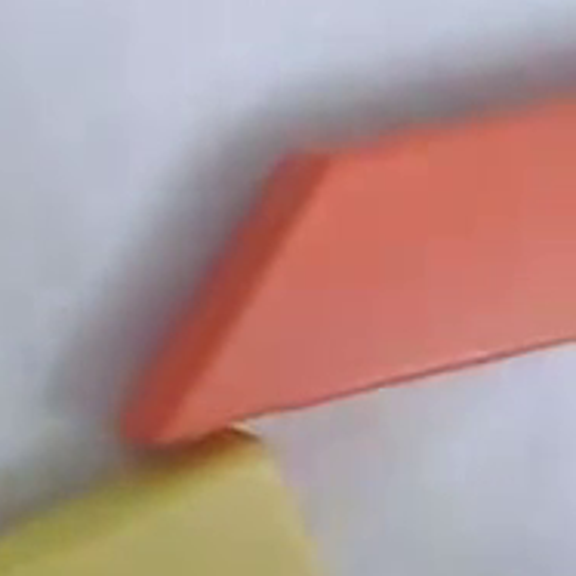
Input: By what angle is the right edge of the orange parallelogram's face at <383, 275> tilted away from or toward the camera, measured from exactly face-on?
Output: away from the camera by 33°
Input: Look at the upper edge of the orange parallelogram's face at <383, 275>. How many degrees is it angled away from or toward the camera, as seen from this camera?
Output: toward the camera by 1°
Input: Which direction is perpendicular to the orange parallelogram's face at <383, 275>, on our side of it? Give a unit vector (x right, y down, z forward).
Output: (0.50, 0.03, -0.86)
